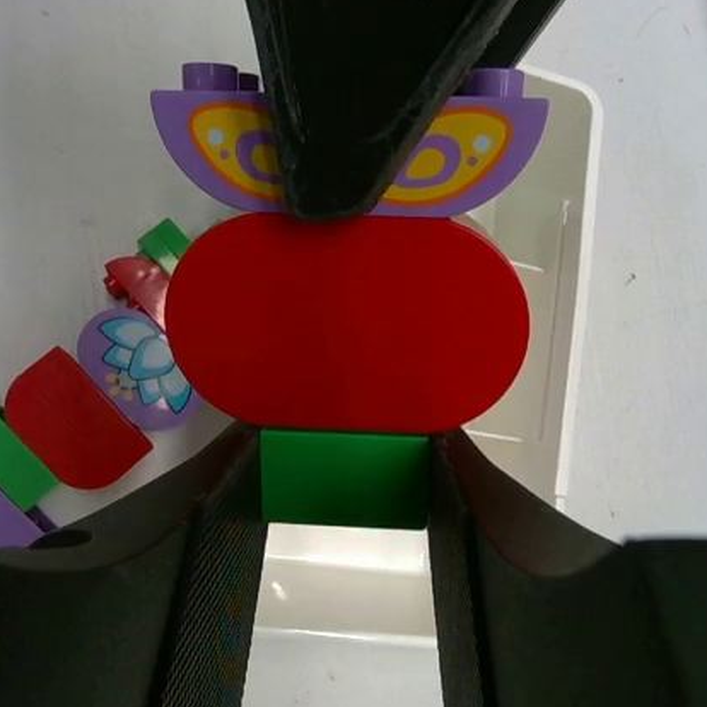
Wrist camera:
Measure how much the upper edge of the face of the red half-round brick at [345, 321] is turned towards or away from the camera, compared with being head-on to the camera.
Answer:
12° towards
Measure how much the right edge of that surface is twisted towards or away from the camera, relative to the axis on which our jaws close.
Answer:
1° towards
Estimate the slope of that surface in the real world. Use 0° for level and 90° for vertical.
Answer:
28°
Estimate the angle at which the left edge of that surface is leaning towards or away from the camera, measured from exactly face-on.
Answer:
3° away
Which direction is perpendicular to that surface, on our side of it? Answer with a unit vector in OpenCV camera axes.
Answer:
[-0.05, 0.25, -0.97]
